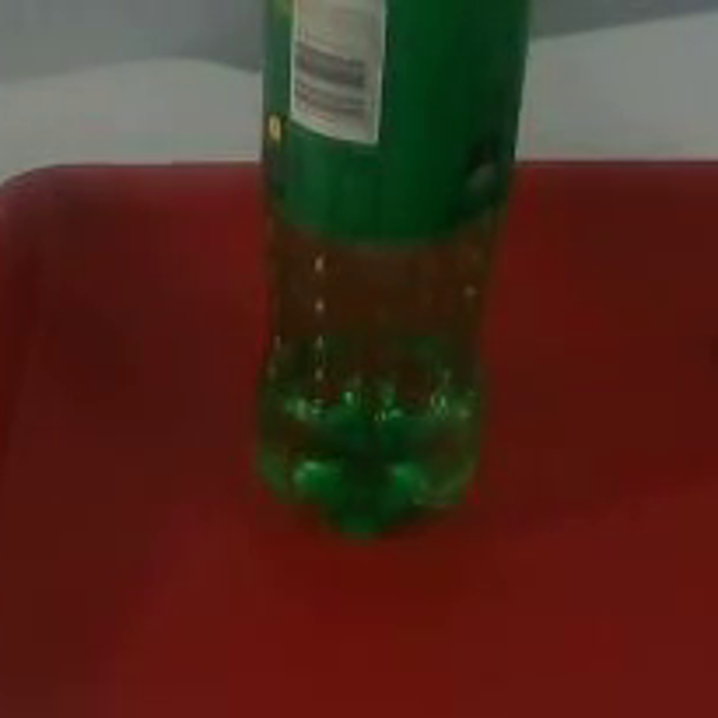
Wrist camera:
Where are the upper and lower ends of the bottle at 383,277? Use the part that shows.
402,1 and 365,534
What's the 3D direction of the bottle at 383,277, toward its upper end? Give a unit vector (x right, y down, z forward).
(0.03, -0.75, -0.66)
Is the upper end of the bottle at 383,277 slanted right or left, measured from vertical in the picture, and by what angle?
right by 4°
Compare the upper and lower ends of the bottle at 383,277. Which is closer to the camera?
upper
